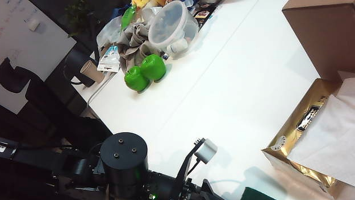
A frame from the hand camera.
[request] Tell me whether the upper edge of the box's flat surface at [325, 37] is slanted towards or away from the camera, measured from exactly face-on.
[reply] Towards
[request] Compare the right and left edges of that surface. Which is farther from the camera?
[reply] Left
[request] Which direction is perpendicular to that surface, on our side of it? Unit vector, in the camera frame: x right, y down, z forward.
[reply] (-0.64, 0.77, -0.08)
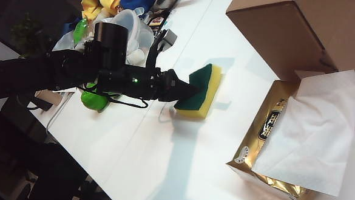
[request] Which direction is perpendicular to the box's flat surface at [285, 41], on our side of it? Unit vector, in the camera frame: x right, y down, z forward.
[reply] (-0.52, 0.84, -0.18)
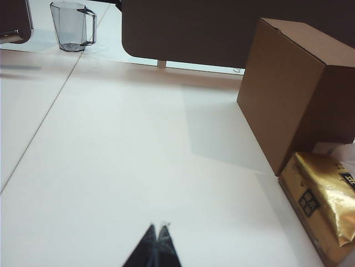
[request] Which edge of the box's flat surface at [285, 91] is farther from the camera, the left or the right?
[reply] Left
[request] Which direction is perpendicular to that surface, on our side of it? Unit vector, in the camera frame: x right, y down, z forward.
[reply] (-0.99, -0.05, -0.11)
